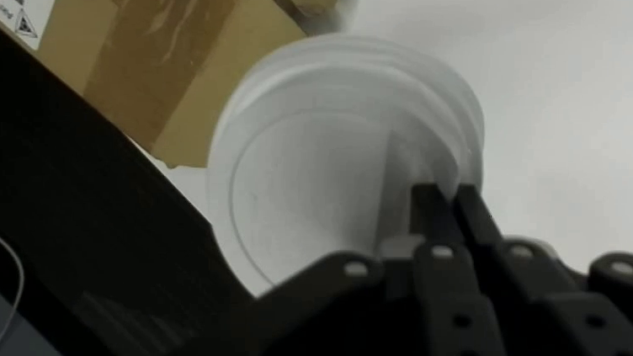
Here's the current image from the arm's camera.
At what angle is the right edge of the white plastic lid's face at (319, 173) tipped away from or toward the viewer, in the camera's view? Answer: toward the viewer by 13 deg
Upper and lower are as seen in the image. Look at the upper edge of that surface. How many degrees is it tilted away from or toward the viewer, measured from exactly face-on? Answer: toward the viewer by 20 deg
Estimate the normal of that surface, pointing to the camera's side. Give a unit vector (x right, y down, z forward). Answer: (-0.22, 0.34, -0.91)
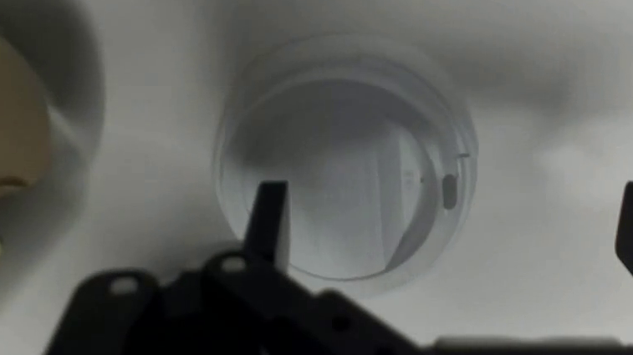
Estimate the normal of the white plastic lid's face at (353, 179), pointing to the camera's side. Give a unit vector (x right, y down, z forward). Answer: (-0.12, 0.47, -0.88)
